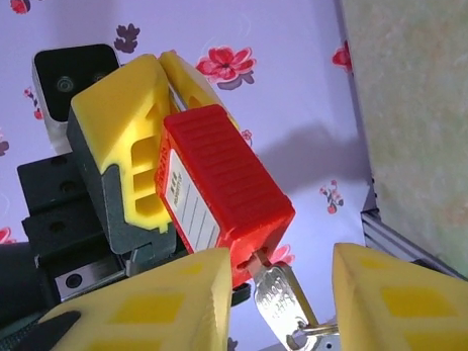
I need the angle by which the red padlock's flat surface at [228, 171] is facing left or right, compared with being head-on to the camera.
Right by 6 degrees.
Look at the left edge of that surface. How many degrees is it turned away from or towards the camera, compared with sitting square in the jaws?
Towards by 12 degrees.
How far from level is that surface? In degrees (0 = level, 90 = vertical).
80 degrees.
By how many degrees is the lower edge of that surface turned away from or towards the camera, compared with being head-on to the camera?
Towards by 34 degrees.
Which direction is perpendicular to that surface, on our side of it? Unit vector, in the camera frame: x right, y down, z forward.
(0.10, -0.55, -0.83)
